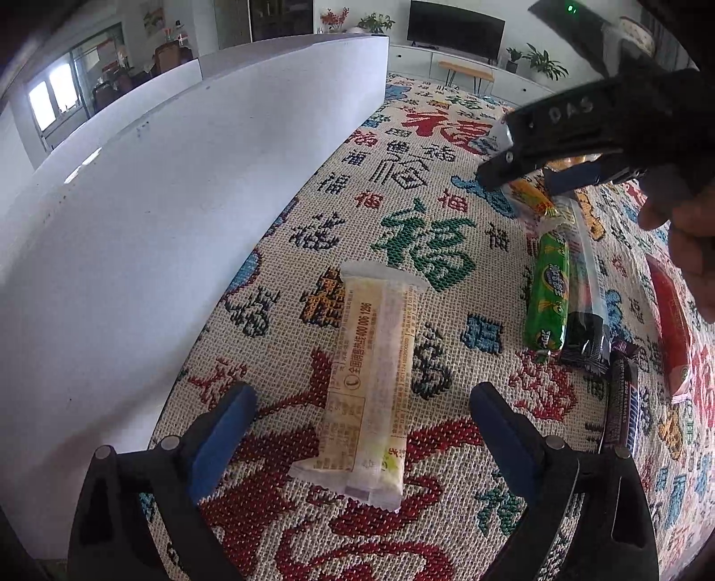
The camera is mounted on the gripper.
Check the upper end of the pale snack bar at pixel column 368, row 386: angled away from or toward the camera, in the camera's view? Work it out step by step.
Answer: Ends: upper column 383, row 263; lower column 351, row 506
Axis, lower to upper (right, down, forward): x=0.14, y=-0.80, z=0.58
Result: away
